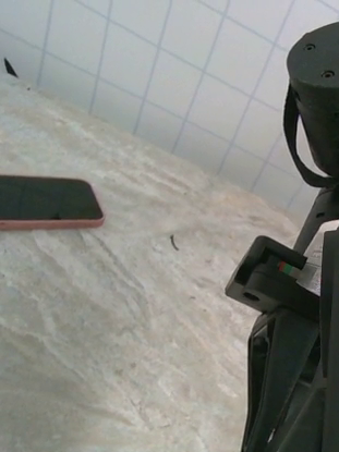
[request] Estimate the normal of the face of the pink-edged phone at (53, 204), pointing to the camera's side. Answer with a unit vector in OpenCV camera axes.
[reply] (0.27, -0.72, -0.64)
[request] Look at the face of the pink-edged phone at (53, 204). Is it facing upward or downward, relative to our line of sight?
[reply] upward
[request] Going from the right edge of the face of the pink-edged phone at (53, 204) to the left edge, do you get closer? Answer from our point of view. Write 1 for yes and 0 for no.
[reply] 1
